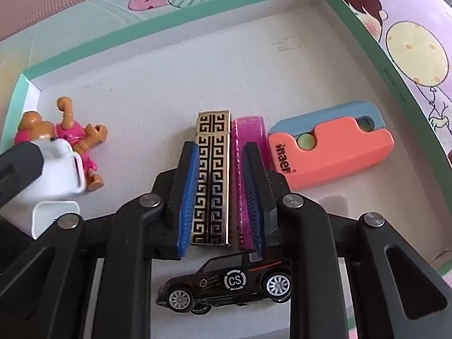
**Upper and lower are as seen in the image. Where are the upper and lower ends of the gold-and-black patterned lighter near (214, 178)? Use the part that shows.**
(216, 110) and (212, 245)

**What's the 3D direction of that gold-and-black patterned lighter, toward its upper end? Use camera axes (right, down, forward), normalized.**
[0.01, -0.96, 0.28]

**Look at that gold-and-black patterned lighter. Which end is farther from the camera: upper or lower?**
The upper end.

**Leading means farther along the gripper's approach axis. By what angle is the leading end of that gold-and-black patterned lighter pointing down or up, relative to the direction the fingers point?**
Up by 40°.

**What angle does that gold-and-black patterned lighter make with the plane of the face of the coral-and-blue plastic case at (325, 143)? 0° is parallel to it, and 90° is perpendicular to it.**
2°.

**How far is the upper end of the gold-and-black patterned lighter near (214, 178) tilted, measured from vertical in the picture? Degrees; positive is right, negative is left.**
2

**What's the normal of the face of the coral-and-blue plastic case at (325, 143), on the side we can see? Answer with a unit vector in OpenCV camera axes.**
[-0.14, -0.31, -0.94]

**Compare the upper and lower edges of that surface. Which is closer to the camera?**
The lower edge.

